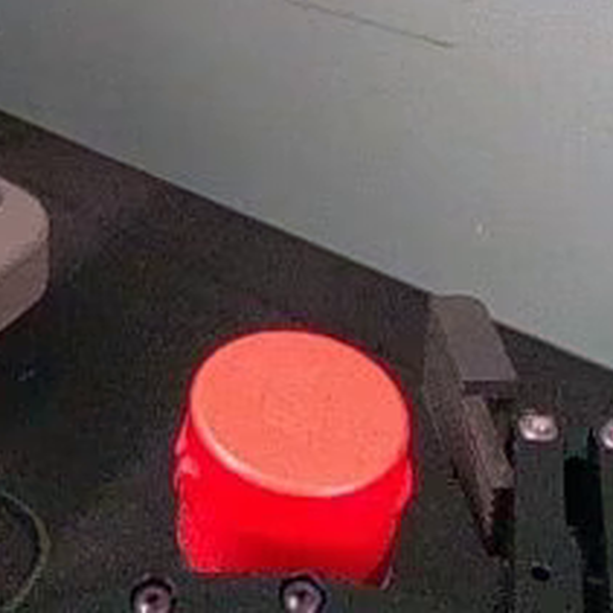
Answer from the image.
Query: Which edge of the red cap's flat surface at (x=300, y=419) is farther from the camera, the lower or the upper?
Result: the upper edge
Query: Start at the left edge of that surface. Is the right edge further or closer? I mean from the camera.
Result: further
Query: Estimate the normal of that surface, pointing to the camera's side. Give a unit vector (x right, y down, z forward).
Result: [0.12, -0.76, -0.64]
